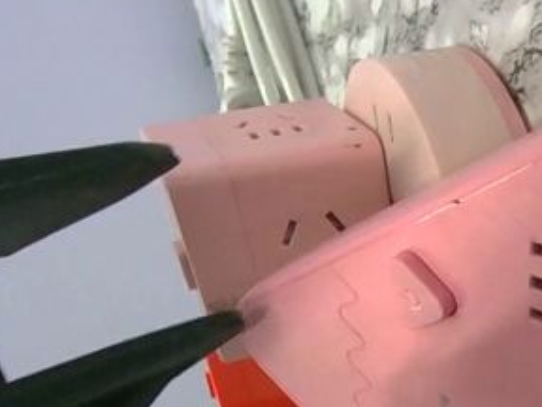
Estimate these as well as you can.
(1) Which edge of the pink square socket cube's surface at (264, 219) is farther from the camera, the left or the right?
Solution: right
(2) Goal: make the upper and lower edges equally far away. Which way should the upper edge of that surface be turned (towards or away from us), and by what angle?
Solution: turn it 8° away from us
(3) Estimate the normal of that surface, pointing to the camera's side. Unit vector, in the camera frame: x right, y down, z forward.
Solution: x=0.20, y=0.11, z=-0.97
